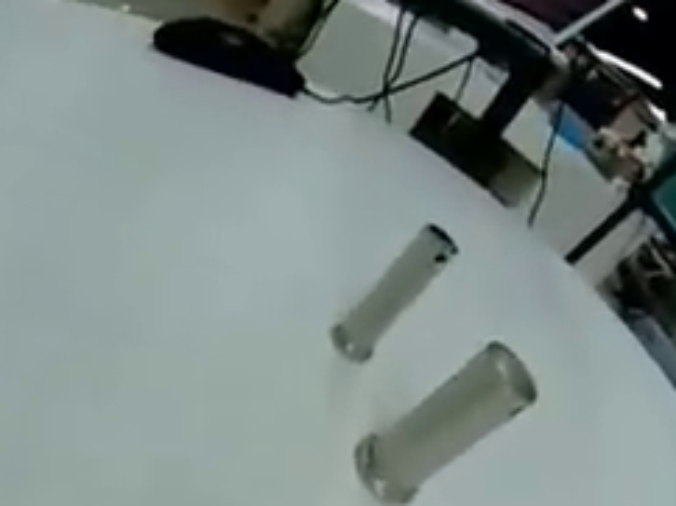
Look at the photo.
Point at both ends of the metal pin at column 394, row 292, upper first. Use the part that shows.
column 446, row 233 and column 341, row 352

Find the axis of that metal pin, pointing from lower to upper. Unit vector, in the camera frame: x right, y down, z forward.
[0.52, -0.72, -0.45]

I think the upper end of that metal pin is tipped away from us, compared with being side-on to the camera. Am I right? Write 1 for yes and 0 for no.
0

